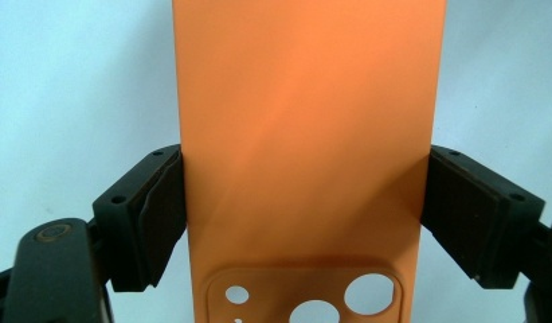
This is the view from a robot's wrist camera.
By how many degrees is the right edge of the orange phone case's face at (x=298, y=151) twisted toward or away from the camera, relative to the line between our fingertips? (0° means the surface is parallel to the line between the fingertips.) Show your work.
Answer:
Normal (right, down, forward): x=-0.01, y=0.20, z=-0.98
Line between the fingertips: x=1.00, y=0.00, z=-0.03
Result: 1° away
